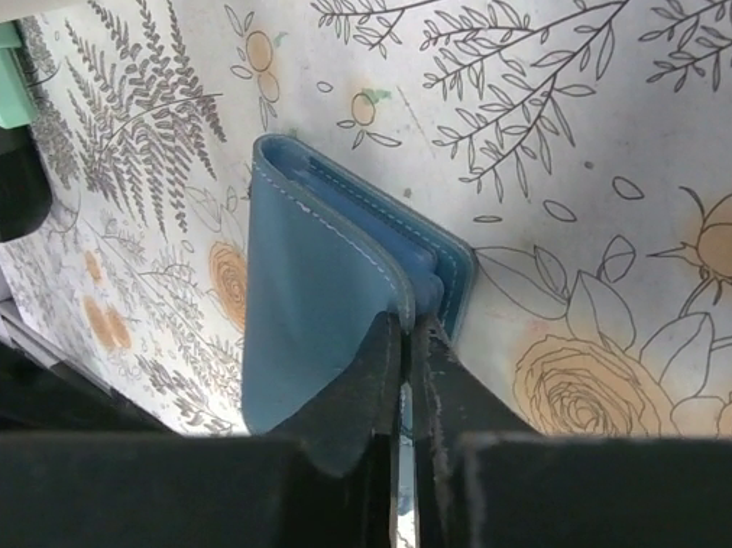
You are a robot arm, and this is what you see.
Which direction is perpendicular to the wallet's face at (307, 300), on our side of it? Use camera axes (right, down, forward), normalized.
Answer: (-0.74, 0.31, -0.60)
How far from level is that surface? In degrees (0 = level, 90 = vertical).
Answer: 4 degrees.
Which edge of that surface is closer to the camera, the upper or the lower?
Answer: Upper.
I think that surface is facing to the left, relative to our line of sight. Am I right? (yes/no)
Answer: Yes.
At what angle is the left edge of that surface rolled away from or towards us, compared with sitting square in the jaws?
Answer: Away by 43 degrees.
